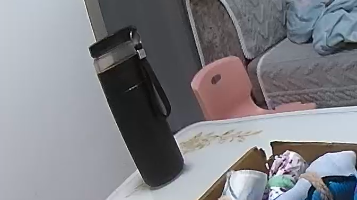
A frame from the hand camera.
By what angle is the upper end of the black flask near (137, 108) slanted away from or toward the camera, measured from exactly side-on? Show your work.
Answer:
Ends: upper (112, 33); lower (169, 181)
Axis, lower to upper (right, down, forward): [-0.38, -0.91, -0.18]
Result: 9 degrees toward the camera
